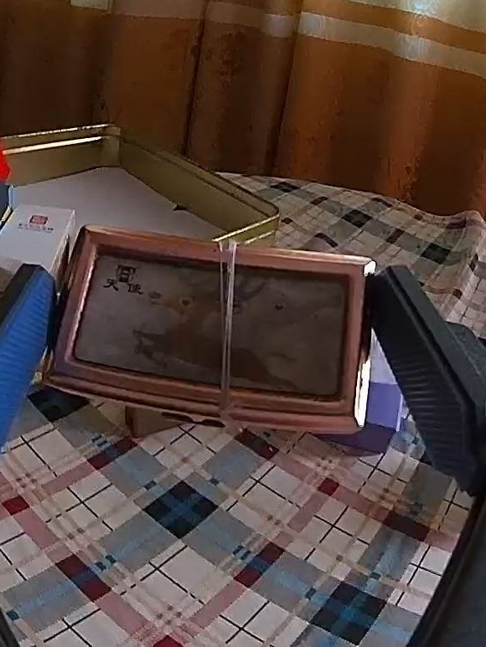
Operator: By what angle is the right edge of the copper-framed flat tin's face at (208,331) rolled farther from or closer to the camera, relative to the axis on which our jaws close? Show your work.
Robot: Normal (right, down, forward): [-0.01, -0.24, -0.97]
Line between the fingertips: [1.00, -0.01, 0.06]
Result: Closer by 4°.
